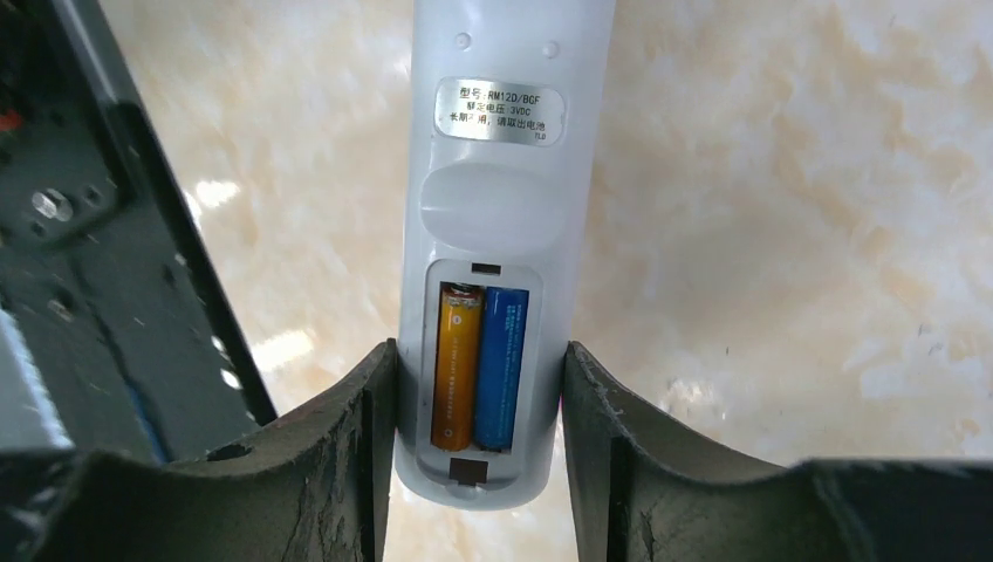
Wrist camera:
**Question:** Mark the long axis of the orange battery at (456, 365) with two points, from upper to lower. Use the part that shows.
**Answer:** (461, 284) and (451, 450)

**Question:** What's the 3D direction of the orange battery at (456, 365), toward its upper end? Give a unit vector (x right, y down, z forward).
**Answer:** x=0.07, y=-0.97, z=-0.23

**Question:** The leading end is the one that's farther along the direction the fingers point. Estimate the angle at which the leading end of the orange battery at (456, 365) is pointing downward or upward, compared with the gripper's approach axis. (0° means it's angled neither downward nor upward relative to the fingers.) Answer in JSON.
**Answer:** {"direction": "up", "degrees": 54}

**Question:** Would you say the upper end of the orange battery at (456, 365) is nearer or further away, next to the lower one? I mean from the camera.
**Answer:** nearer

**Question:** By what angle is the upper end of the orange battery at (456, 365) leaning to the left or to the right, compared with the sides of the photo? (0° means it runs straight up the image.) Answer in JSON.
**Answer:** {"direction": "right", "degrees": 3}

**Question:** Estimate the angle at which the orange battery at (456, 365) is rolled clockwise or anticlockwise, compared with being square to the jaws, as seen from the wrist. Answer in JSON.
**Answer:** {"direction": "clockwise", "degrees": 5}

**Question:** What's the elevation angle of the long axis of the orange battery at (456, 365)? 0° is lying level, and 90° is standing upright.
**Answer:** 5°

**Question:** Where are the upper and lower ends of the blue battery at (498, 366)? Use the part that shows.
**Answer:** (508, 288) and (488, 448)

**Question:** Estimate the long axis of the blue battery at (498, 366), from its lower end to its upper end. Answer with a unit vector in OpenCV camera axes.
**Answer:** x=0.11, y=-0.97, z=-0.23

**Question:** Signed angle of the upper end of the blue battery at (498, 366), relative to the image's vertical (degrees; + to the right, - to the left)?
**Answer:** 7

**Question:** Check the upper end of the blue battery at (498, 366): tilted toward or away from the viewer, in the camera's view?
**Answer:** toward

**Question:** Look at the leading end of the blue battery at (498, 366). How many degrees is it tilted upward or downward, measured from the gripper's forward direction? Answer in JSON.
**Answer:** {"direction": "up", "degrees": 54}

